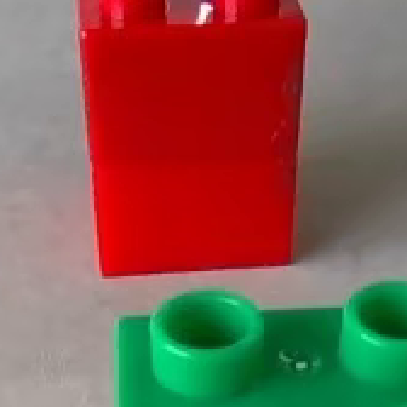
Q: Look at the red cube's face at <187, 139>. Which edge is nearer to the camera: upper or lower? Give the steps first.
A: Normal (right, down, forward): x=0.12, y=0.44, z=-0.89
Result: The upper edge
